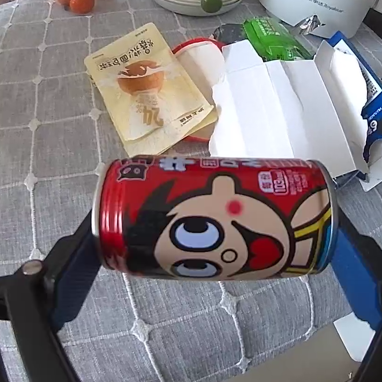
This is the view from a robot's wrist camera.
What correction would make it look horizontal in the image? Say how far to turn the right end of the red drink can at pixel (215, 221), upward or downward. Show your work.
Ends: right (338, 217); left (92, 214)
Result: Turn it 1 degree upward.
